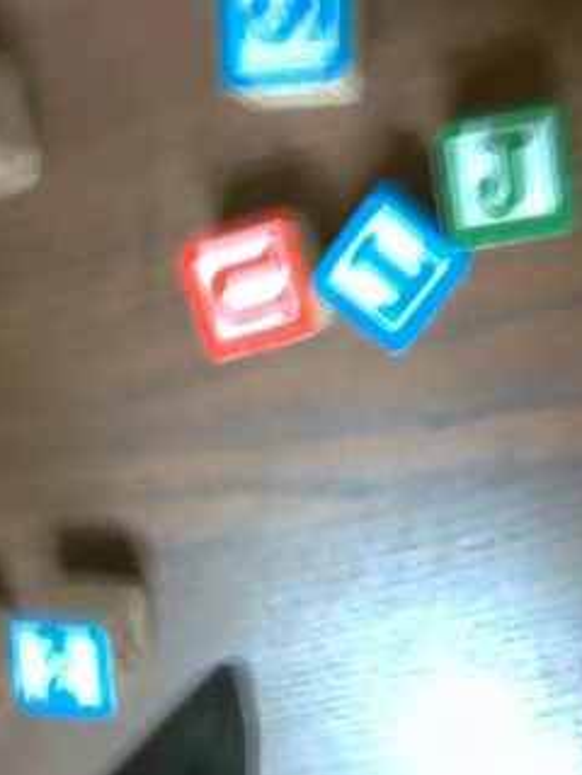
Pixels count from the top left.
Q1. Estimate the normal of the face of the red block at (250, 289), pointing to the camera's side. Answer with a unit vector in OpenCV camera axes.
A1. (-0.23, 0.20, -0.95)

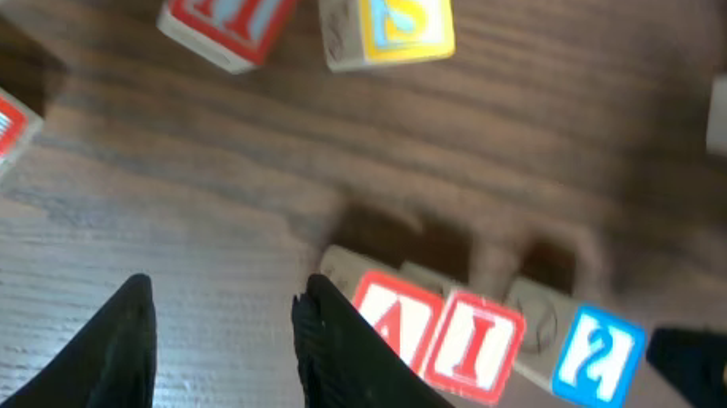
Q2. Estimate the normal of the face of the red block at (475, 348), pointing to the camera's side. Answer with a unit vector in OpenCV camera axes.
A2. (0.45, 0.18, -0.88)

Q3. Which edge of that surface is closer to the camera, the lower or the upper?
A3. the upper edge

